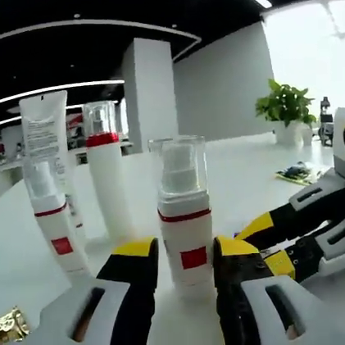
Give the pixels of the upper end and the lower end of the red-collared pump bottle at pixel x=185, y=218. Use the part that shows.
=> x=175, y=137 and x=196, y=299
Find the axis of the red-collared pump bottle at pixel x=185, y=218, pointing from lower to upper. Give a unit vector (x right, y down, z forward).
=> [-0.13, -0.97, -0.21]
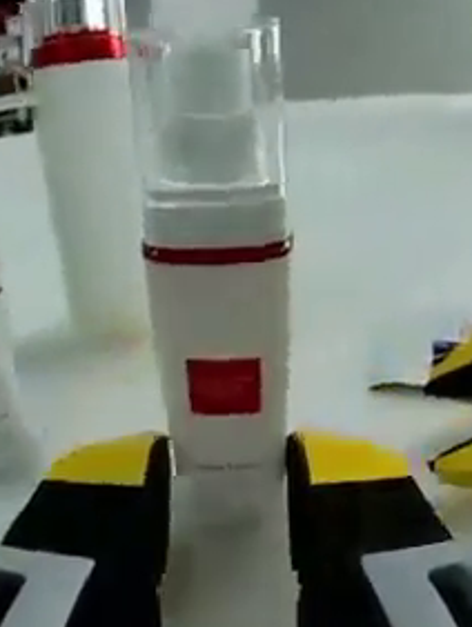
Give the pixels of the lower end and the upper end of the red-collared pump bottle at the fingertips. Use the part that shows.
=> x=230, y=517 and x=206, y=25
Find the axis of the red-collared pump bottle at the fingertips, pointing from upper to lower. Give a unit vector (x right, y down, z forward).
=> [0.03, 0.89, 0.46]
